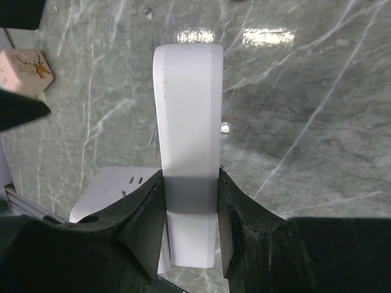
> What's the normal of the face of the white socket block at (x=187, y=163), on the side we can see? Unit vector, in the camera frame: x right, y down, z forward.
[-0.10, 0.48, -0.87]
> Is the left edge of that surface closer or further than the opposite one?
further
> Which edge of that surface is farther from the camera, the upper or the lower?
the lower edge
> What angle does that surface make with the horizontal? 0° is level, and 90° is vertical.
26°
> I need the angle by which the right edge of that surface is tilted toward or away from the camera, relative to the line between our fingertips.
toward the camera by 4°
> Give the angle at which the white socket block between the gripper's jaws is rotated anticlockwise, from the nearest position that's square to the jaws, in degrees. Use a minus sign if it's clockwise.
2
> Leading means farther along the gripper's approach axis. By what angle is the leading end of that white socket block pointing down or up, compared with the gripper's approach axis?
up by 68°
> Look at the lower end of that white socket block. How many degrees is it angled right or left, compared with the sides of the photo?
right by 3°
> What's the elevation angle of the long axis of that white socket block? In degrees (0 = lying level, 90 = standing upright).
8°
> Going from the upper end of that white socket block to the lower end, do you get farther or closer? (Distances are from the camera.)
farther
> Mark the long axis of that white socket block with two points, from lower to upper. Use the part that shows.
(x=197, y=268) and (x=183, y=44)
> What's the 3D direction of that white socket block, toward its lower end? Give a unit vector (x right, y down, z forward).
[0.04, 0.88, 0.48]
